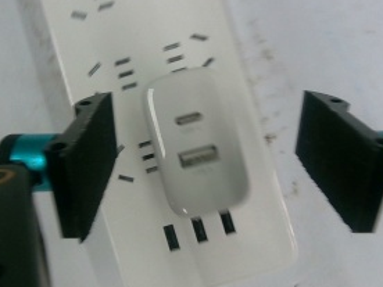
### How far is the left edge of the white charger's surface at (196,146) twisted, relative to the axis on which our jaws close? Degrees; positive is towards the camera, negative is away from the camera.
-2

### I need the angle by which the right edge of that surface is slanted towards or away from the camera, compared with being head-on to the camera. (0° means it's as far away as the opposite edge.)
1 degree away from the camera

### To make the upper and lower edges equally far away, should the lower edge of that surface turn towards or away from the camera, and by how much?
turn it 1 degree towards the camera

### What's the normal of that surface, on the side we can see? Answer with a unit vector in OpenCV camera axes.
x=0.00, y=0.01, z=-1.00

